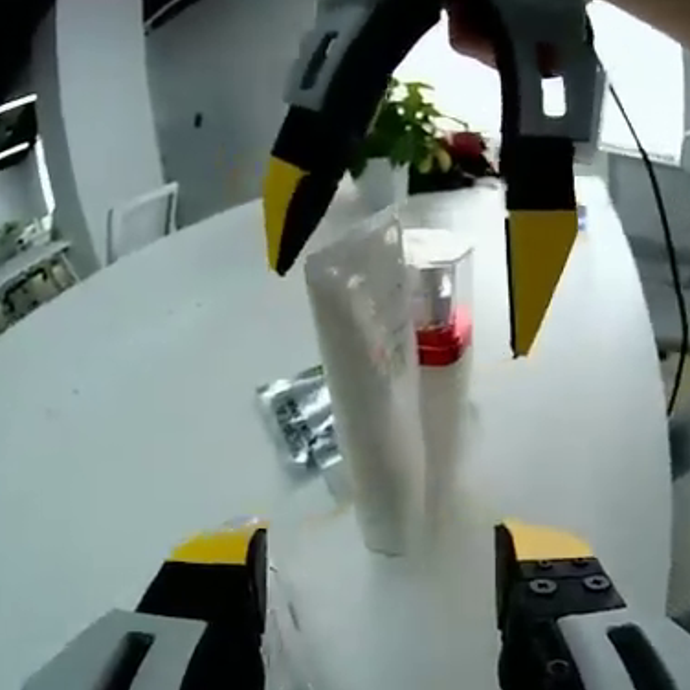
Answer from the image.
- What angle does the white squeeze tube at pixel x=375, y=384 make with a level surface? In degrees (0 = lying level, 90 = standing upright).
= 85 degrees.
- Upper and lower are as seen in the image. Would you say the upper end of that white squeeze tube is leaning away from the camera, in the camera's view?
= No.
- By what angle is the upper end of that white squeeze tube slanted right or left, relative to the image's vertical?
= 6 degrees left.
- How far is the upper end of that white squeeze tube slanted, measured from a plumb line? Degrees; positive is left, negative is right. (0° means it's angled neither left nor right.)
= 0
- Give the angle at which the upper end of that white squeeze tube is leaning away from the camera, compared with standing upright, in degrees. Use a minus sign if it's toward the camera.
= 5
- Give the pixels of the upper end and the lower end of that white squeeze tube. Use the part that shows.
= x=355, y=213 and x=394, y=555
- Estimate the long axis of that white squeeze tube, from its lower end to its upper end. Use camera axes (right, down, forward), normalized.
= [-0.13, -0.88, -0.46]
